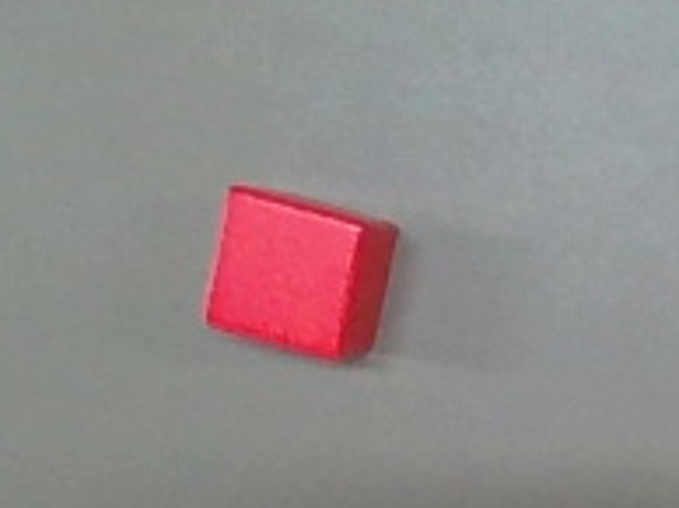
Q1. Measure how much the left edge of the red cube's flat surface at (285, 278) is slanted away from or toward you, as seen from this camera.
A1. 18° away

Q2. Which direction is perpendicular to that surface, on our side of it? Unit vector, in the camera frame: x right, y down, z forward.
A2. [-0.28, -0.03, -0.96]

